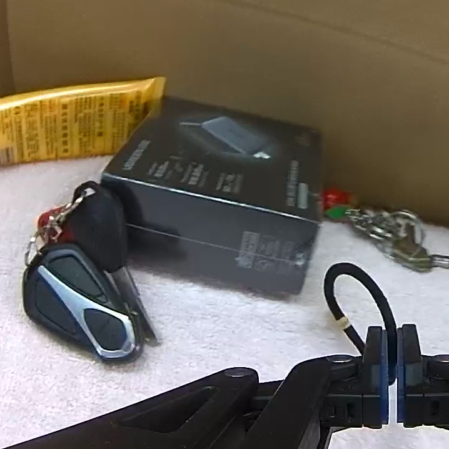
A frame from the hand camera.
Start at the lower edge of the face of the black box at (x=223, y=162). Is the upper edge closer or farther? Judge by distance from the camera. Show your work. Normal (right, down, forward): x=0.14, y=-0.79, z=-0.60
Result: farther
